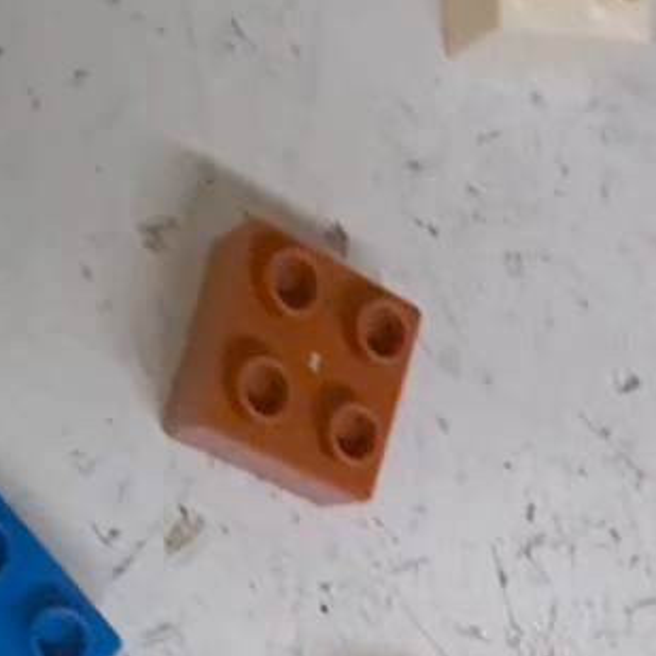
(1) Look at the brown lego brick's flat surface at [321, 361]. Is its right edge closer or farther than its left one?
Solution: farther
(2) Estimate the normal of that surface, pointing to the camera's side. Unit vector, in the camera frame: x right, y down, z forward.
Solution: x=0.40, y=-0.11, z=-0.91
